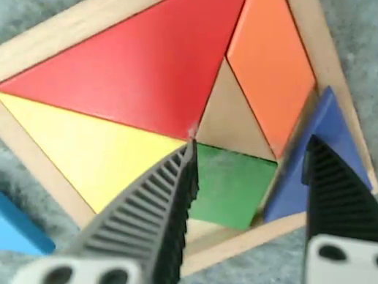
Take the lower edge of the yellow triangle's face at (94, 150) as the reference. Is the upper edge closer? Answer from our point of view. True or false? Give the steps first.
Normal (right, down, forward): (-0.06, 0.50, -0.86)
Result: True.

